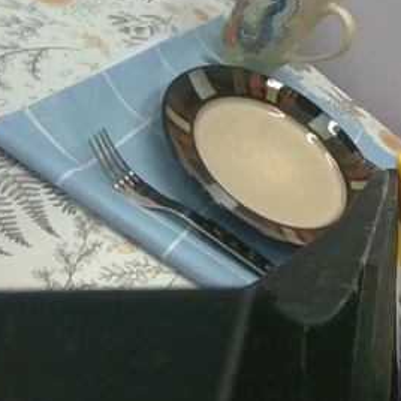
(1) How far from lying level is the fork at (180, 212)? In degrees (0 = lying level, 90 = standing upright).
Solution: 1°.
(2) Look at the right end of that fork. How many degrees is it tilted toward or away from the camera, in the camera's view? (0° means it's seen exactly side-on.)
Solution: 4° toward.
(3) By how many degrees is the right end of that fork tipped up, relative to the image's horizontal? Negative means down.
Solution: -32
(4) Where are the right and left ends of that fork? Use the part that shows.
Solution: (273, 270) and (80, 150)
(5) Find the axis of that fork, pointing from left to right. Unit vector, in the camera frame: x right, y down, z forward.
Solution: x=0.83, y=0.56, z=-0.05
